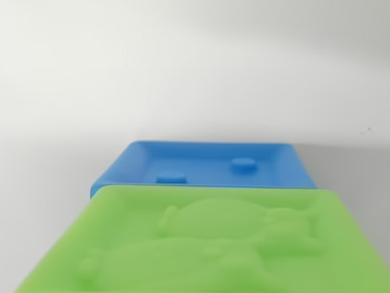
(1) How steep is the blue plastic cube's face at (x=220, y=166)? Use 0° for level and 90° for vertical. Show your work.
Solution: Normal (right, down, forward): x=-0.01, y=-0.97, z=-0.25
Up: x=-0.06, y=0.19, z=-0.98
Result: 87°
